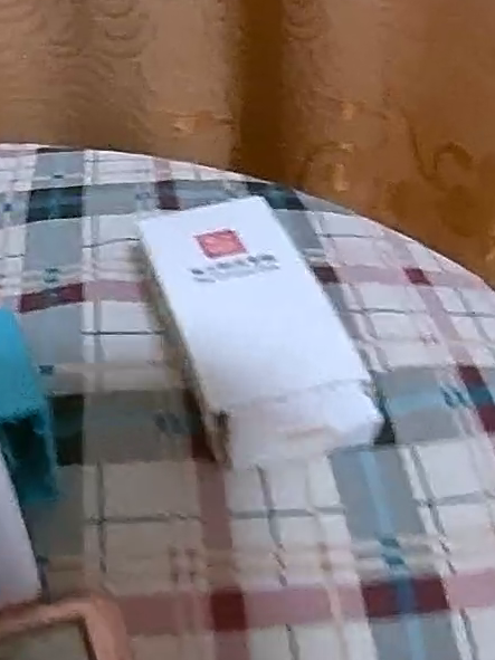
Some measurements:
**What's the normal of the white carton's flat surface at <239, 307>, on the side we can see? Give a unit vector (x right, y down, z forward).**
[0.01, -0.71, -0.70]

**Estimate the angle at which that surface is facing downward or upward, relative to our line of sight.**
Upward by 47 degrees

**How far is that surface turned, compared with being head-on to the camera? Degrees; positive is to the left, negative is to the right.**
0

